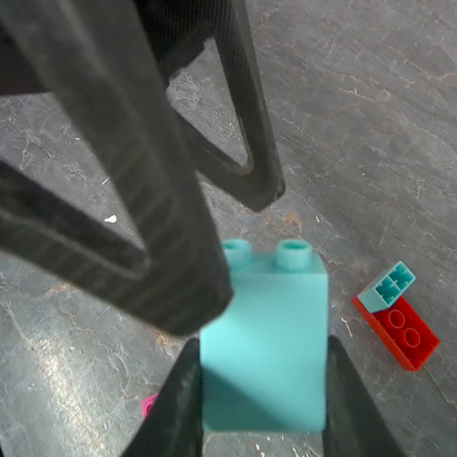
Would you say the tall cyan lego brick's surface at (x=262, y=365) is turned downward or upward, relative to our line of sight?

downward

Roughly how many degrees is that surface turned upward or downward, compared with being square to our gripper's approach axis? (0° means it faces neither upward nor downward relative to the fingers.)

21 degrees upward

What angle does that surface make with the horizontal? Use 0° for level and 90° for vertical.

35 degrees

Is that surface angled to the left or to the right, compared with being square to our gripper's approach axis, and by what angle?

1 degree to the right

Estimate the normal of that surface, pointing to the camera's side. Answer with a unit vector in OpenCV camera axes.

[-0.10, 0.29, -0.95]

